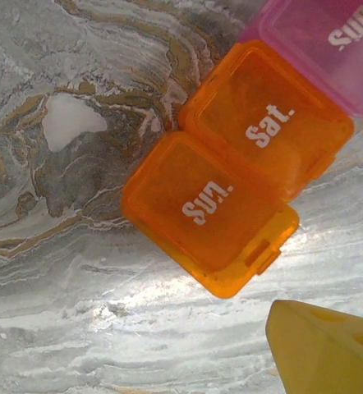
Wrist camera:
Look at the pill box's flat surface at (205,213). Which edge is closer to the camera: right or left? left
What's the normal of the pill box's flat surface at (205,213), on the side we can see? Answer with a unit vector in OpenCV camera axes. x=0.11, y=0.12, z=-0.99
